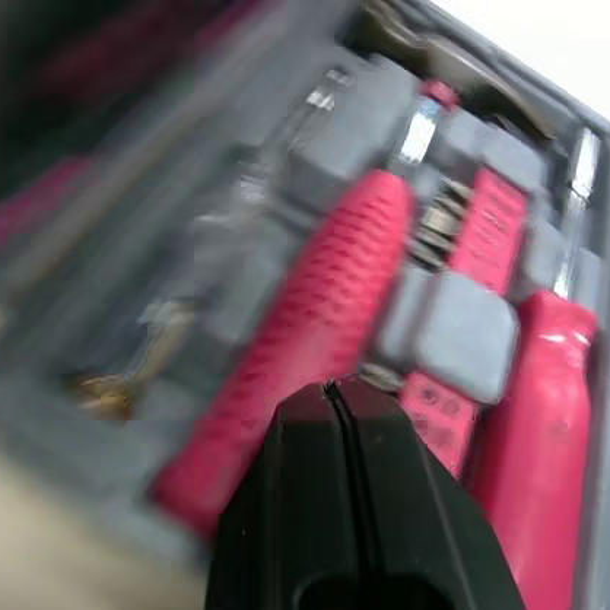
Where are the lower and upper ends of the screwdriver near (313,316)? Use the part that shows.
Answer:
(181,521) and (452,98)
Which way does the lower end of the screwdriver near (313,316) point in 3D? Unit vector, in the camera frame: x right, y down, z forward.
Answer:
(-0.44, 0.66, -0.61)
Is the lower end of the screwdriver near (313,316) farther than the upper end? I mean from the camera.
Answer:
Nope.
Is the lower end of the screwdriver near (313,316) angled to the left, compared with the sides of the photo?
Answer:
Yep.
